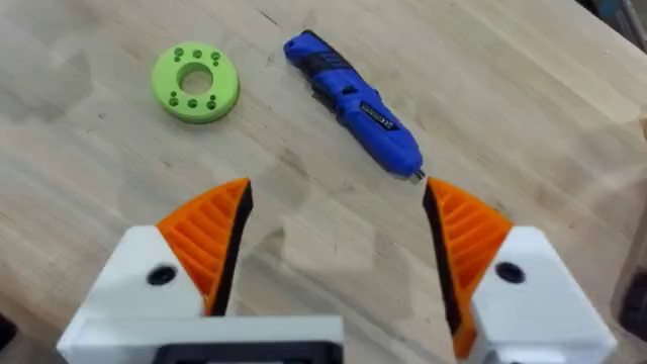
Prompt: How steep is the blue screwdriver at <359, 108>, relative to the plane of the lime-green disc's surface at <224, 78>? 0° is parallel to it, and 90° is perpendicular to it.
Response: 2 degrees

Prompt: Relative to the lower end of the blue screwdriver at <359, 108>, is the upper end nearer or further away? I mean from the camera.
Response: further away

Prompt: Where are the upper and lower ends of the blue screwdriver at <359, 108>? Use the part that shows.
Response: <294, 35> and <421, 179>

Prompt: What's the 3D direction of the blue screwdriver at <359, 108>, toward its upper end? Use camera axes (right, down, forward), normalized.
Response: x=-0.65, y=-0.76, z=0.08

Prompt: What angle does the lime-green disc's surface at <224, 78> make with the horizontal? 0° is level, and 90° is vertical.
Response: 0 degrees

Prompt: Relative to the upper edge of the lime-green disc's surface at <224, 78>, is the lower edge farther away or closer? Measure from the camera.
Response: closer

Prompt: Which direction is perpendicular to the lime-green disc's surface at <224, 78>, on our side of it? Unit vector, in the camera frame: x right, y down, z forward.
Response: x=0.16, y=-0.18, z=-0.97

